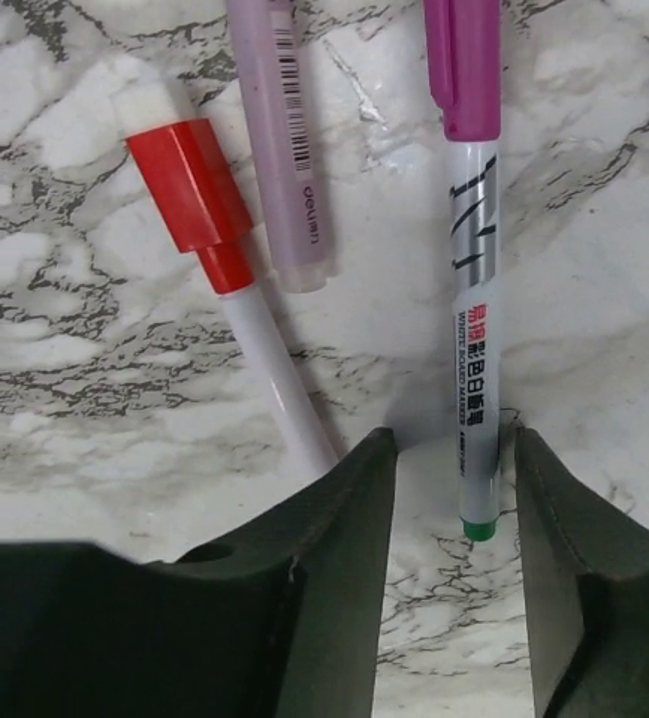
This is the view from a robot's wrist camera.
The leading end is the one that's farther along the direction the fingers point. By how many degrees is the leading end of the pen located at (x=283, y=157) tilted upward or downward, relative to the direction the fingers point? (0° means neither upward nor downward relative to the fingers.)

65° up

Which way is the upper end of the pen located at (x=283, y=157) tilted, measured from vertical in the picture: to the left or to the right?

left

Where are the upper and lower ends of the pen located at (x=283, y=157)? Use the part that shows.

(x=256, y=0) and (x=306, y=291)

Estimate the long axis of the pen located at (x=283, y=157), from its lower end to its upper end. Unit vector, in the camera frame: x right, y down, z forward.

[-0.15, -0.91, -0.39]

